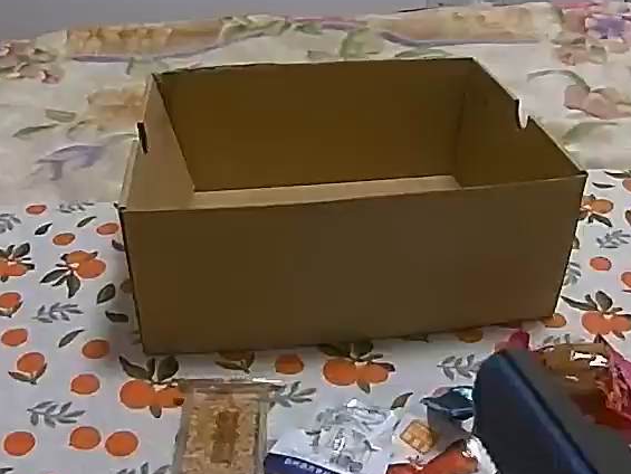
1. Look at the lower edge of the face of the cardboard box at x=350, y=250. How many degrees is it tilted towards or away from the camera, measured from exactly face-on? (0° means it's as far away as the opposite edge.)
38° away.
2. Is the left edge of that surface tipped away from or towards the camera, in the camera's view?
Towards.
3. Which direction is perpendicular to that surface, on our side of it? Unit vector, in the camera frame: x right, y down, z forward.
x=0.16, y=0.58, z=-0.80
